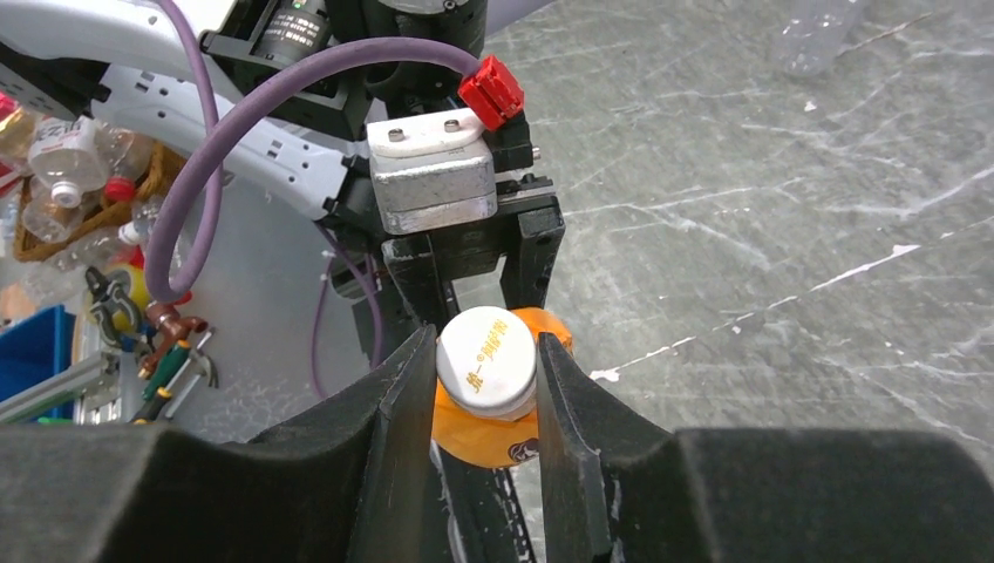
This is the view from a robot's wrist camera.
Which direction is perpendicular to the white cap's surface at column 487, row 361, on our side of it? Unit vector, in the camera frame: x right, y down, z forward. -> x=-0.11, y=-0.35, z=-0.93
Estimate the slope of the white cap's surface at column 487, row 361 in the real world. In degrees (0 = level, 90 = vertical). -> 12 degrees.
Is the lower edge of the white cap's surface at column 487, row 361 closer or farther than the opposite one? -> Closer.
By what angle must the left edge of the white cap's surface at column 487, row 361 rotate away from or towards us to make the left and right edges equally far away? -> Turn it 8 degrees towards us.
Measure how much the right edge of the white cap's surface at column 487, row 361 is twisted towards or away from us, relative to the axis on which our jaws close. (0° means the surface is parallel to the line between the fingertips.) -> 5 degrees towards us.
